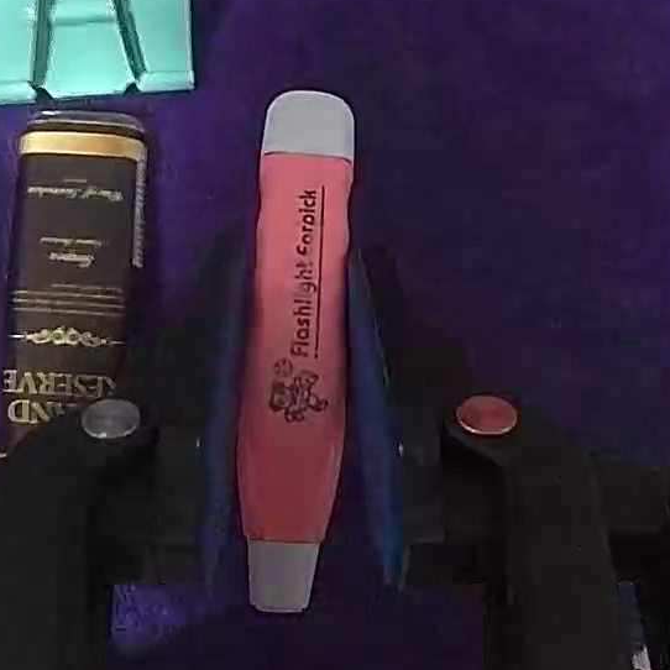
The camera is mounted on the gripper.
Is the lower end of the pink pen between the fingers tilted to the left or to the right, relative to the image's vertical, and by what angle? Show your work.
Ends: lower x=280, y=615; upper x=309, y=91
Result: left by 3 degrees
